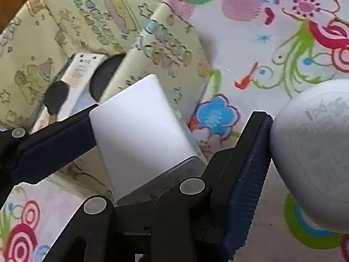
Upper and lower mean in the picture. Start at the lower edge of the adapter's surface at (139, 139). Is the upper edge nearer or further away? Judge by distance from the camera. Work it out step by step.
Normal (right, down, forward): x=-0.37, y=-0.38, z=-0.85
Result: further away

